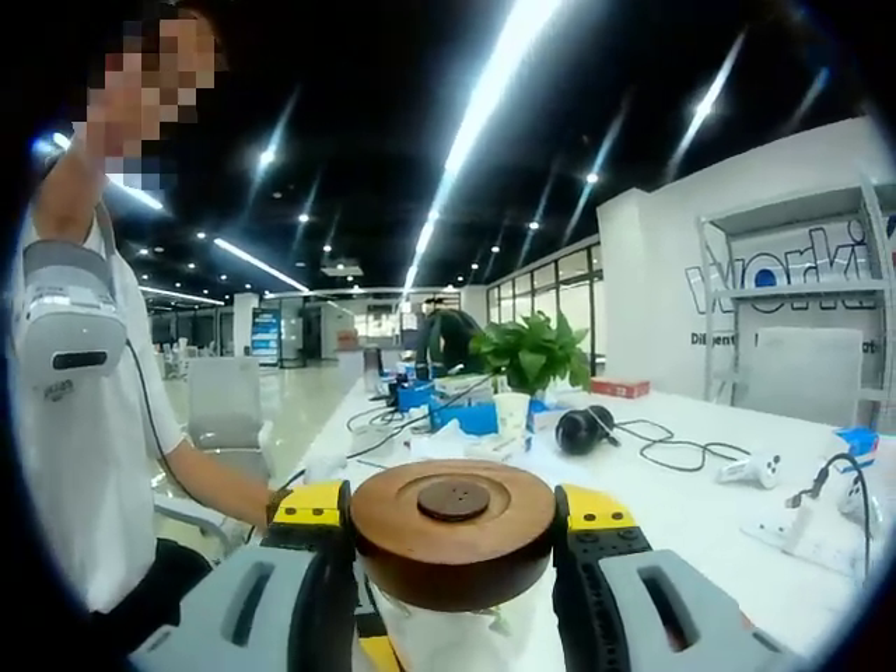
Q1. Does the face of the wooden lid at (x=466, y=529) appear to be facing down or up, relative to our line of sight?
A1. up

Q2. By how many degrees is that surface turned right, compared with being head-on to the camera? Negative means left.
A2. -1

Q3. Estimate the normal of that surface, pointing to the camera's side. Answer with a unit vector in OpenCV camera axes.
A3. [-0.02, -0.99, -0.11]

